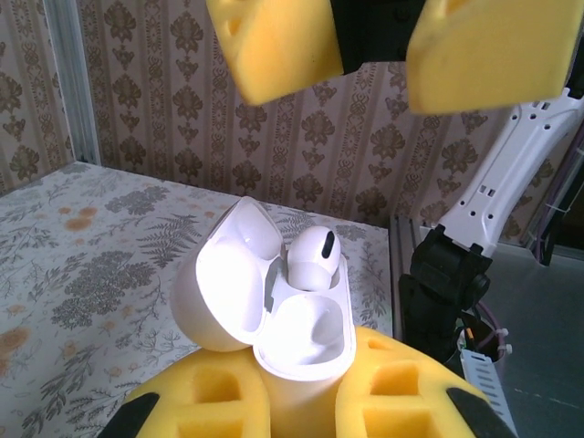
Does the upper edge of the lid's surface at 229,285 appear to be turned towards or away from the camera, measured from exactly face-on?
Away from the camera
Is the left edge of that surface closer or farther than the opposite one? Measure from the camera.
Closer
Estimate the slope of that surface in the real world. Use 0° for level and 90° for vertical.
48 degrees
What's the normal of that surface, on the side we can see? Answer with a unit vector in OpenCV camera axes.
[0.82, -0.51, -0.24]
